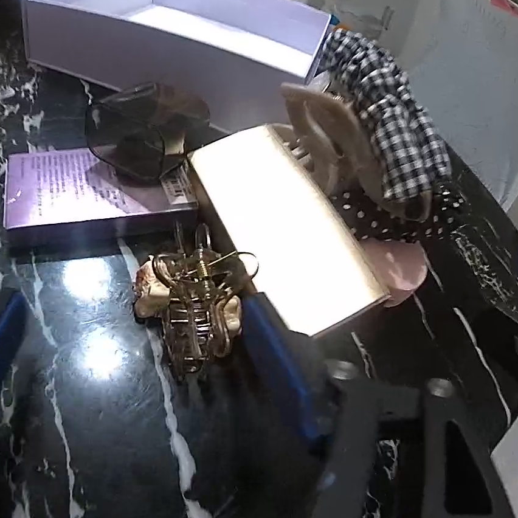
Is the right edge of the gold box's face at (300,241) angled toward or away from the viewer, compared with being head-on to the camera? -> away
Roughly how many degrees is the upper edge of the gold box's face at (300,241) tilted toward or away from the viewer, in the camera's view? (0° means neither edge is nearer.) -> 34 degrees away
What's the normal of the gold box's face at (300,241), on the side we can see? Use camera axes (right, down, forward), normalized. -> (0.08, -0.51, -0.86)
